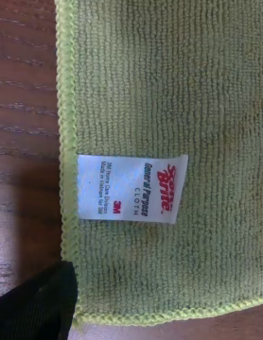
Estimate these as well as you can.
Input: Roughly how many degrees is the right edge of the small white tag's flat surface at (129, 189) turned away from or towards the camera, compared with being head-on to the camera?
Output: away by 6°
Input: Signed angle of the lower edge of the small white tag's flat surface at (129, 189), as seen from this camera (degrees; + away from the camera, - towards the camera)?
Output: 4
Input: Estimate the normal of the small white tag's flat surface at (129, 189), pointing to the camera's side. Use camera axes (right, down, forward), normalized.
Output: (0.12, 0.00, -0.99)
